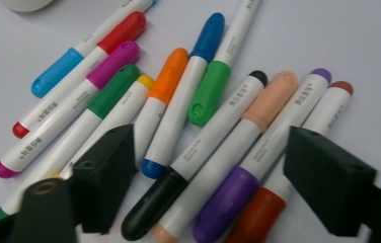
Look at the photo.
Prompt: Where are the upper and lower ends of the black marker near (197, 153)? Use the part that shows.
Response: (262, 72) and (126, 239)

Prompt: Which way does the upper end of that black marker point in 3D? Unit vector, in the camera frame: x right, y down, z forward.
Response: x=0.64, y=-0.75, z=0.19

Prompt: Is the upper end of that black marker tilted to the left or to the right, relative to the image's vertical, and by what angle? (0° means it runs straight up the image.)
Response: 39° right

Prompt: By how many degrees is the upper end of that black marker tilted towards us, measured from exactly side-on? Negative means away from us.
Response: -7

